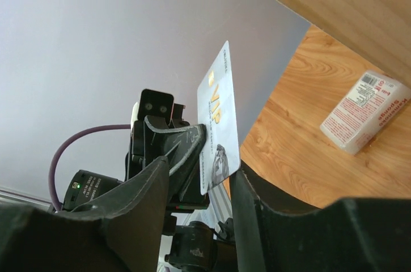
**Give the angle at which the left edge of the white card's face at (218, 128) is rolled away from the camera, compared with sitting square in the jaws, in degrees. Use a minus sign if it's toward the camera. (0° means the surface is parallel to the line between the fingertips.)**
66

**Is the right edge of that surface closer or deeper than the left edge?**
closer

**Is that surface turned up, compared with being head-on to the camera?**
yep

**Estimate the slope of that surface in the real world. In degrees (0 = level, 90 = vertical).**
13°

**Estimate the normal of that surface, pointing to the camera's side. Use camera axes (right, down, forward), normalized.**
x=-0.91, y=-0.14, z=-0.39

